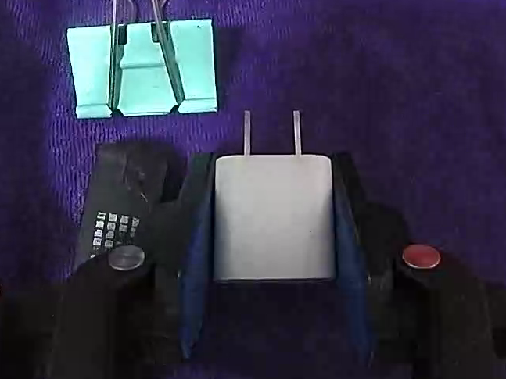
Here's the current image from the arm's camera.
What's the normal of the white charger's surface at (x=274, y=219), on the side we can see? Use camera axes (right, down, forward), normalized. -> [-0.02, -0.05, -1.00]
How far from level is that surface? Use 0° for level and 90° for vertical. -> 13°
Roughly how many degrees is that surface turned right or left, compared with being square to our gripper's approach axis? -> 0°
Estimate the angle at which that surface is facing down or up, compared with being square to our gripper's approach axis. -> up by 35°
